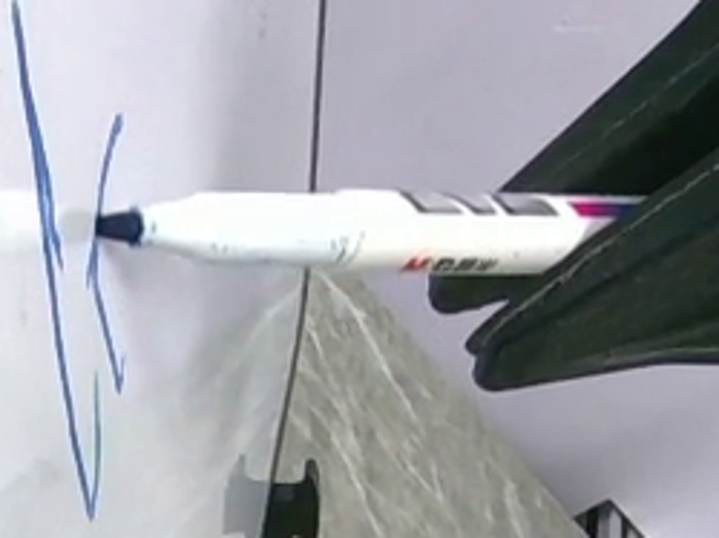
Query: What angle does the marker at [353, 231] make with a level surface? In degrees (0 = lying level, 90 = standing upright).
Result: 21 deg
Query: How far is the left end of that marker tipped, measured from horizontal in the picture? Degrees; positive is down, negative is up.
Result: -1
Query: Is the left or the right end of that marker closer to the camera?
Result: the left end
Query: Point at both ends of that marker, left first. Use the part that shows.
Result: [96, 226] and [633, 237]
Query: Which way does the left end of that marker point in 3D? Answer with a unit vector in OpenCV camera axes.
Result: (-0.81, -0.03, -0.58)
